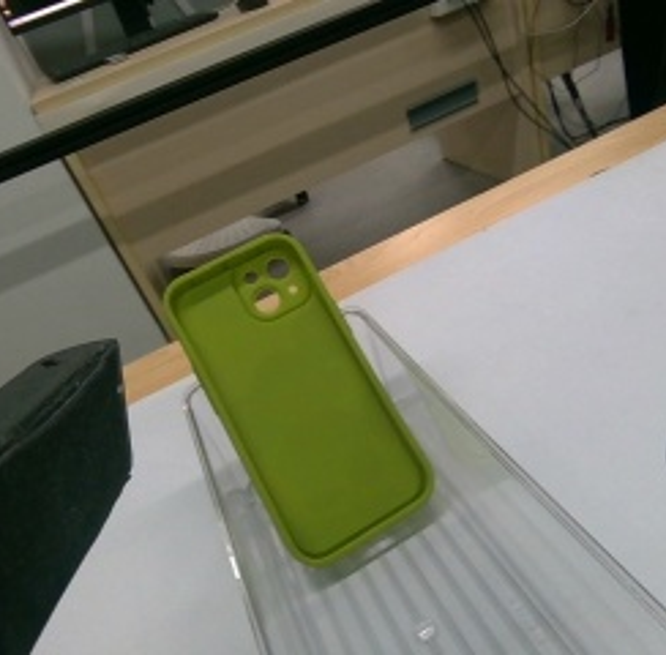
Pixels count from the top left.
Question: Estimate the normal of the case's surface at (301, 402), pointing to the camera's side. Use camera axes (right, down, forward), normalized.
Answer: (0.03, -0.28, -0.96)

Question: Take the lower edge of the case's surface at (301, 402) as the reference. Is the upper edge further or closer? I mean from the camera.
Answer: Further.

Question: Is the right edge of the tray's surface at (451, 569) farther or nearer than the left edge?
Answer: Nearer.

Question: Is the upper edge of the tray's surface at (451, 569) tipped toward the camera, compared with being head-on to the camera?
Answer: No.

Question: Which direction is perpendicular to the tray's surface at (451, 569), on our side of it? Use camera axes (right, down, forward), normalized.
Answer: (-0.30, -0.79, -0.53)

